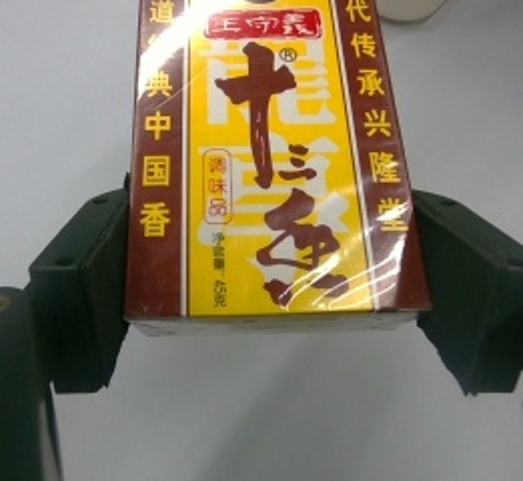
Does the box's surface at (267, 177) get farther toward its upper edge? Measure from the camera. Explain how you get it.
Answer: Normal (right, down, forward): (0.07, -0.32, -0.94)
Result: yes
